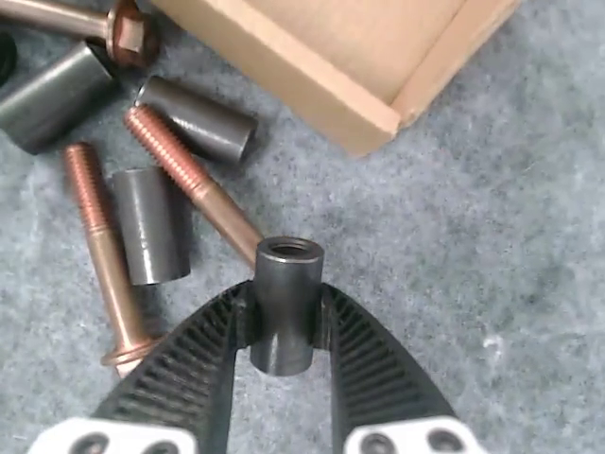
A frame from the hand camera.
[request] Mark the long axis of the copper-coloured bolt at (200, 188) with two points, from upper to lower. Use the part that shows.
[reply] (129, 109) and (264, 258)
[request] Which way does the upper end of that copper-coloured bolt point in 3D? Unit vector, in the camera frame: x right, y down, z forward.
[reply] x=-0.65, y=-0.75, z=-0.14
